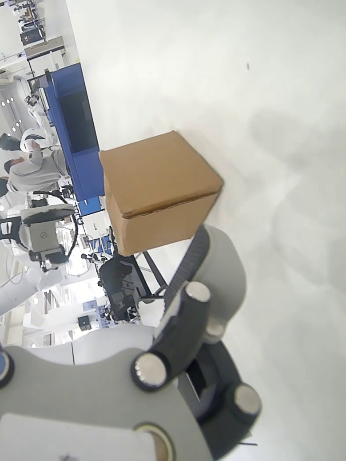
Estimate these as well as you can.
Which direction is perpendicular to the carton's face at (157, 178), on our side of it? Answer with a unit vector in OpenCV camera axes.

(0.15, -0.53, -0.83)

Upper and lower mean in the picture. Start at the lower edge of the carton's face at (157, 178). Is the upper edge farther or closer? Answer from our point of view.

farther

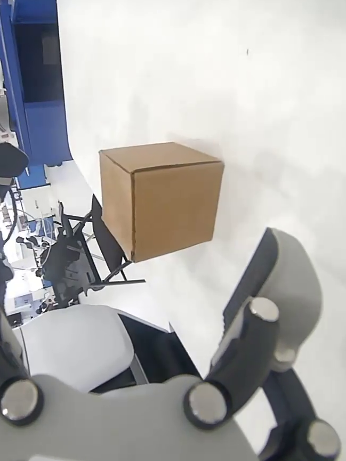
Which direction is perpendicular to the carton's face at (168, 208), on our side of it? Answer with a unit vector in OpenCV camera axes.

(0.52, 0.42, -0.74)

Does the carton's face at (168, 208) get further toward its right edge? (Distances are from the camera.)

yes

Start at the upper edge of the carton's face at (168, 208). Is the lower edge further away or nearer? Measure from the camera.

further away

